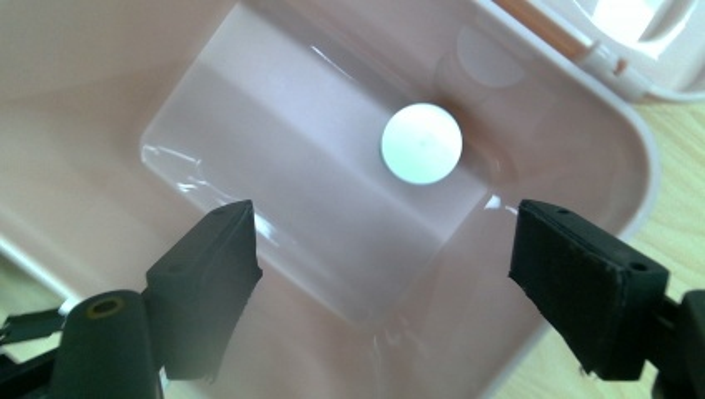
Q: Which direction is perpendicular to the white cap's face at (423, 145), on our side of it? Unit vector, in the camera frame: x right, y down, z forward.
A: x=-0.06, y=0.09, z=-0.99
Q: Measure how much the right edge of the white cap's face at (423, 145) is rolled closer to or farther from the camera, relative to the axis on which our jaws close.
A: 4 deg closer
